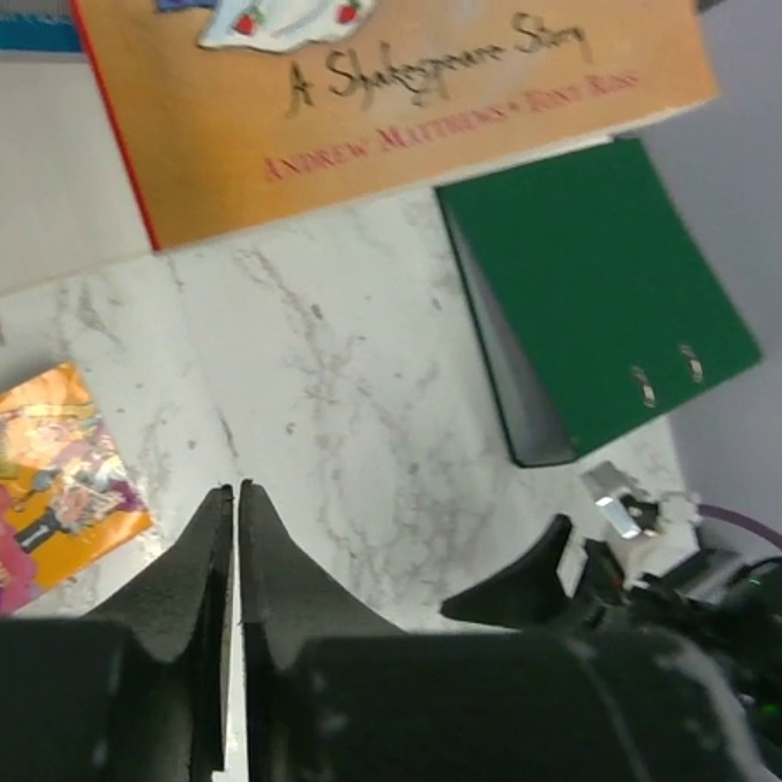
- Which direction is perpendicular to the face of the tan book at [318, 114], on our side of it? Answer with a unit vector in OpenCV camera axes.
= x=0.51, y=-0.05, z=-0.86
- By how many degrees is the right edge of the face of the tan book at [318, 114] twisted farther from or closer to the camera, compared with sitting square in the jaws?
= farther from the camera by 18°
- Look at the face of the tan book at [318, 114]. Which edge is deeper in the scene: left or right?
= the right edge
